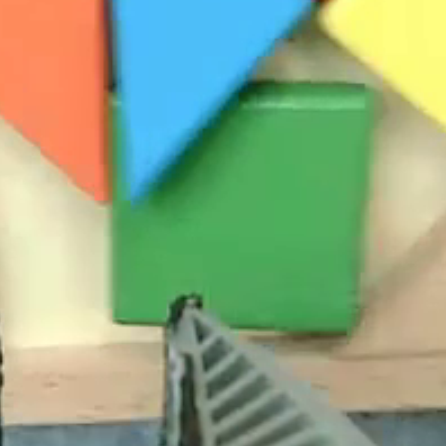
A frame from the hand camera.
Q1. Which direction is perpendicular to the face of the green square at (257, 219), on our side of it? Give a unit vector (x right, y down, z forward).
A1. (0.07, 0.38, -0.92)

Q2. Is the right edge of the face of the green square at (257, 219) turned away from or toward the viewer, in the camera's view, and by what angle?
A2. 6 degrees away

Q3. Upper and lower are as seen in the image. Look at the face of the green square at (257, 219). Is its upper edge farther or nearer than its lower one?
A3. Nearer

